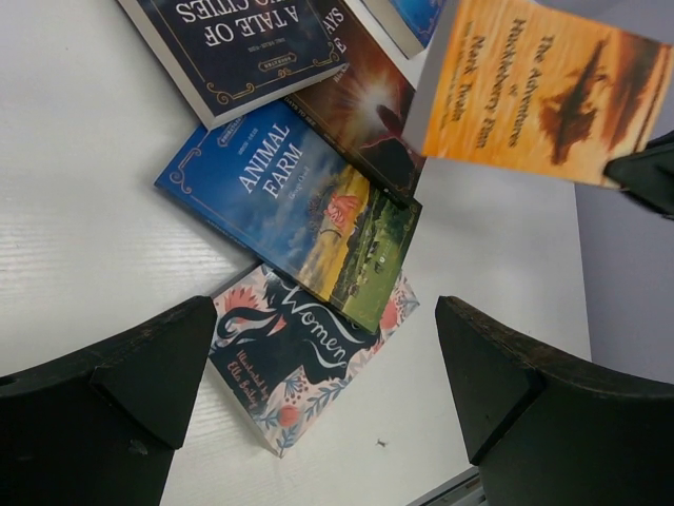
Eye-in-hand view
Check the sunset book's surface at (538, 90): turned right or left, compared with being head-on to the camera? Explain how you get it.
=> Normal (right, down, forward): [0.23, 0.41, -0.88]
Result: Right.
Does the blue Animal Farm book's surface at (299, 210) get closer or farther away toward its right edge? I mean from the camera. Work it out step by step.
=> Normal (right, down, forward): [0.57, -0.18, -0.80]
Result: Farther away.
